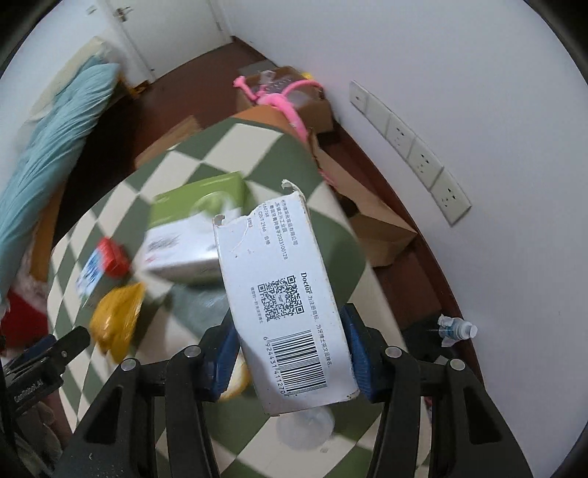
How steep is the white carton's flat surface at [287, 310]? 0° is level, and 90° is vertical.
6 deg
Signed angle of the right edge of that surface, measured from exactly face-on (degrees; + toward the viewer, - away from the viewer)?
6
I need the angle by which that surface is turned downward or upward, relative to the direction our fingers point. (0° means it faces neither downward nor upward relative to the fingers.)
28 deg up
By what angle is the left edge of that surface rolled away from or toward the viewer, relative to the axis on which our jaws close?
5 deg away
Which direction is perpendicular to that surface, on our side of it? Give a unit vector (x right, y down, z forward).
[-0.08, -0.28, -0.96]
